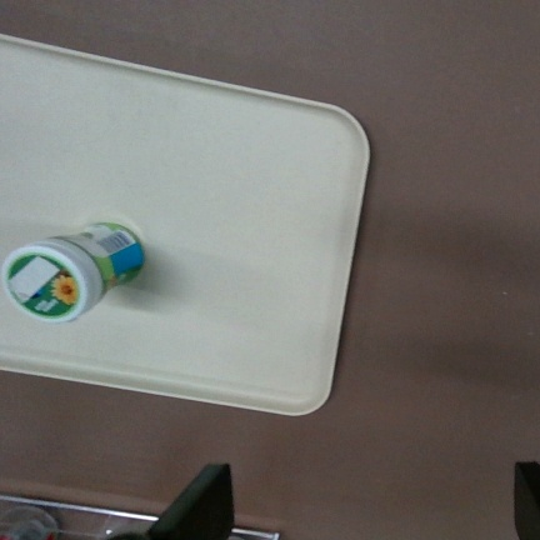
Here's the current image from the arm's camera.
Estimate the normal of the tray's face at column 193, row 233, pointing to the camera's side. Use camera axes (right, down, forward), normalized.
[-0.24, 0.29, -0.93]
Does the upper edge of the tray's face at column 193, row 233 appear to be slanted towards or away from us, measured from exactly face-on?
Towards us.
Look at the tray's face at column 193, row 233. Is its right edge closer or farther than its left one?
Closer.
